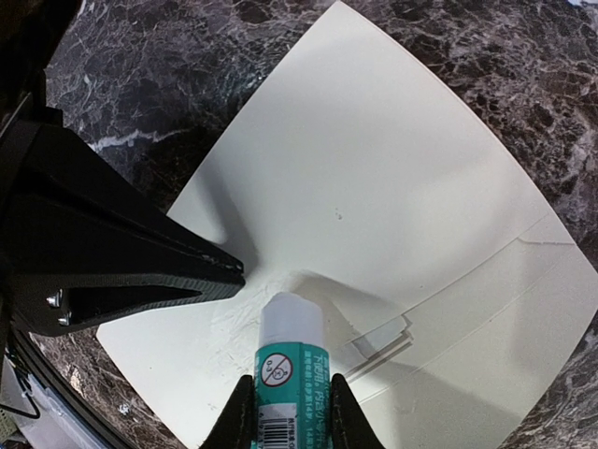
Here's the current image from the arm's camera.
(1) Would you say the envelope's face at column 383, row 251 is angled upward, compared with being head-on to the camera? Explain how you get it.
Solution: Normal (right, down, forward): [-0.35, 0.17, -0.92]
Result: nope
